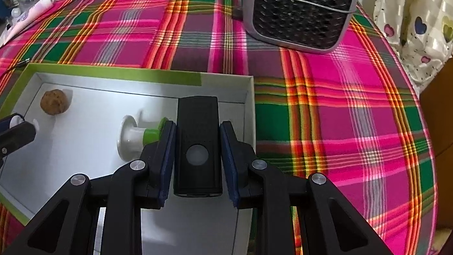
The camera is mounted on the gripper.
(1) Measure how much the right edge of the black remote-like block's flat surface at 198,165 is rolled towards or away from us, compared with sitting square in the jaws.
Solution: 3 degrees towards
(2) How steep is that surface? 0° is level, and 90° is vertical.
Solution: 7 degrees
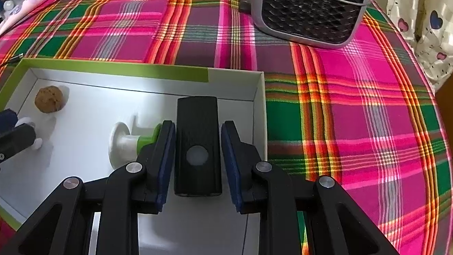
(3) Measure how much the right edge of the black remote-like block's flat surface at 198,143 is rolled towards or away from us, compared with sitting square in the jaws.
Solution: 5 degrees towards
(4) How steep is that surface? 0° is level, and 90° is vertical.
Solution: 1 degree
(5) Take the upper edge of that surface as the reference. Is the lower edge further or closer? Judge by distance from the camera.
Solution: closer
